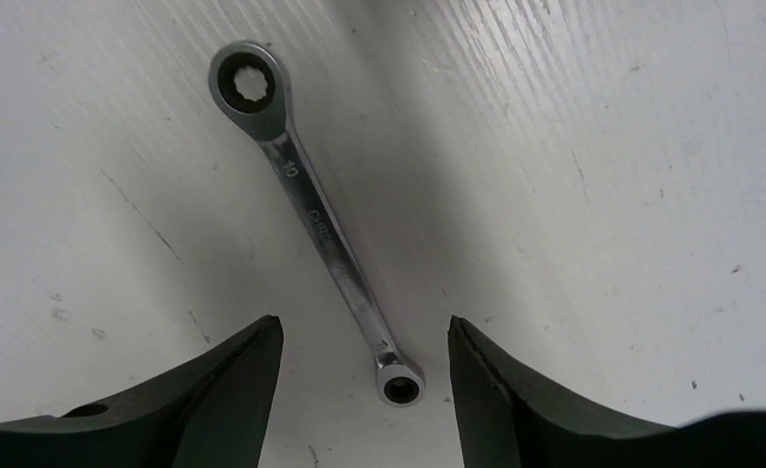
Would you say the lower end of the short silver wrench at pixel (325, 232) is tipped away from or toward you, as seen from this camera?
Away
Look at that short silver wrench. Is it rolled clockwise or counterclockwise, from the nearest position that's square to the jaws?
CCW
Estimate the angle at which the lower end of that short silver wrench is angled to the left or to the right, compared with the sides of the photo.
Right by 27 degrees
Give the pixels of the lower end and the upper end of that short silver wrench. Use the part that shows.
(411, 403) and (229, 43)
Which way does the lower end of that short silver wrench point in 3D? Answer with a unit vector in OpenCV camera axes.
[0.38, 0.85, 0.37]
